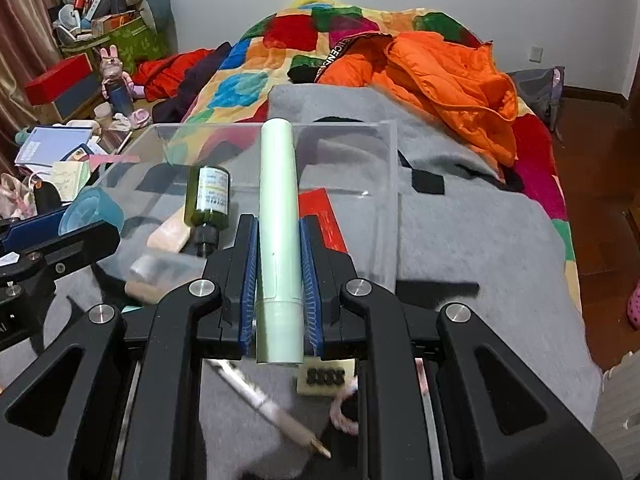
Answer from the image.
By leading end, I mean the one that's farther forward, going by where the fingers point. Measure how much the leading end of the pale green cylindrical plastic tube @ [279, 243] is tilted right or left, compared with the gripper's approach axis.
left by 1 degree
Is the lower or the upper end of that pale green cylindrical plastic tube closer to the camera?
lower
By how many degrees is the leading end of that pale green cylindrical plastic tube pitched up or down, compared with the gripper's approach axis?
up by 33 degrees
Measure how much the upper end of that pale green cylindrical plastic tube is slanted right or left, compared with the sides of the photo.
left by 1 degree
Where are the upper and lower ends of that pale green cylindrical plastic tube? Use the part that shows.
[276, 119] and [282, 367]
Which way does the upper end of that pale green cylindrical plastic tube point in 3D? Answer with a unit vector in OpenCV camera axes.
[-0.09, -0.90, 0.43]
